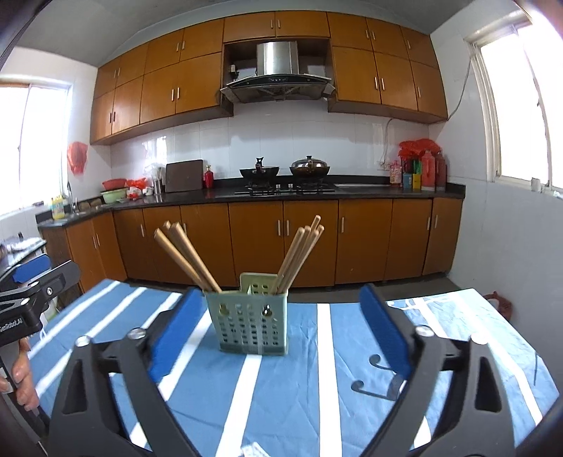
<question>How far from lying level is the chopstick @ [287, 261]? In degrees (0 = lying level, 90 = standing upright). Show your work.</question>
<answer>Ends: upper [303, 227]; lower [271, 294]
Axis, lower to upper (right, down, forward): (0.30, -0.76, -0.58)
Up: (-0.02, -0.96, -0.27)
Result: 62 deg.</answer>
